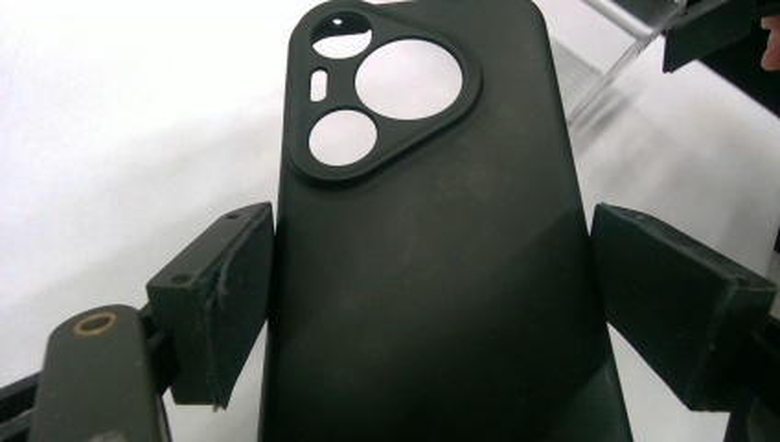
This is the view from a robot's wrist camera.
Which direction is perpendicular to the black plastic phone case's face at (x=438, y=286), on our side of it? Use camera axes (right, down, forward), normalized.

(-0.09, -0.30, -0.95)

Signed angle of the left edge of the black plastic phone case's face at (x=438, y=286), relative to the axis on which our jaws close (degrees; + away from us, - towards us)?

5

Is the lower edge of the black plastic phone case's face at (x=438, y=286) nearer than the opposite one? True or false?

true

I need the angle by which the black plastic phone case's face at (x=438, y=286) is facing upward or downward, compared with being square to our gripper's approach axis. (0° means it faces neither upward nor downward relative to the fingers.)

upward by 36 degrees

